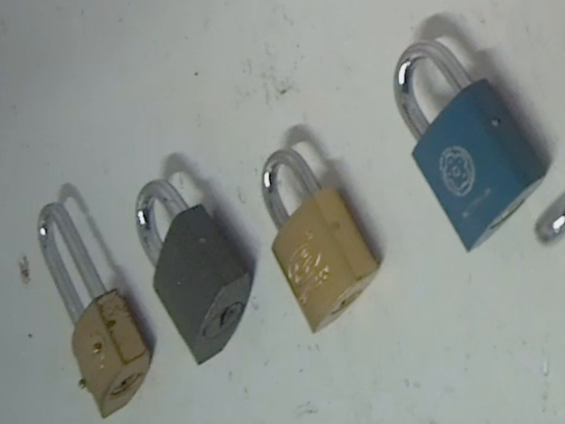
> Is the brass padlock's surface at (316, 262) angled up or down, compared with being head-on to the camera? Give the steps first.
Normal (right, down, forward): (-0.76, 0.27, -0.59)
Result: down
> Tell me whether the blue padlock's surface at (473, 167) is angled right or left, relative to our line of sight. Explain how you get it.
Normal (right, down, forward): (-0.79, 0.30, -0.53)
Result: left
